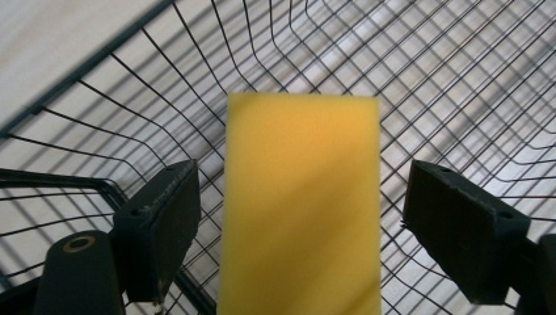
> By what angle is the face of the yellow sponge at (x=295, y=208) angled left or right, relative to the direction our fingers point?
1° right.
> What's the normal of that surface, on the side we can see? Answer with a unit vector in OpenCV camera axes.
x=0.02, y=-0.16, z=-0.99
